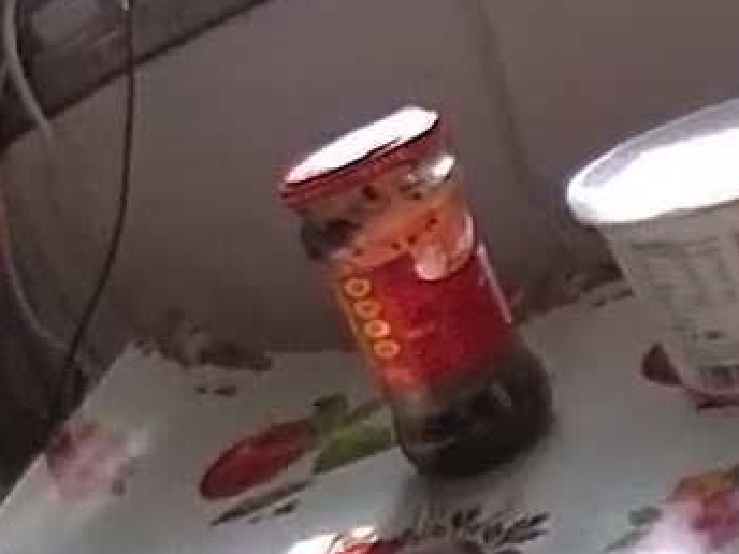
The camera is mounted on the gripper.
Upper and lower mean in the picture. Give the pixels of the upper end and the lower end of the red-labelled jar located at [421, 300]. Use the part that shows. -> [350, 132] and [497, 467]
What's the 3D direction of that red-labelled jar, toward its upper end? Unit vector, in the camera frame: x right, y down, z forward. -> x=-0.42, y=-0.88, z=-0.25
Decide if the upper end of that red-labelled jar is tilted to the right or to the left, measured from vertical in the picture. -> Left
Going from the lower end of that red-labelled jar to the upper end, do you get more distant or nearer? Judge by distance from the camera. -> Nearer
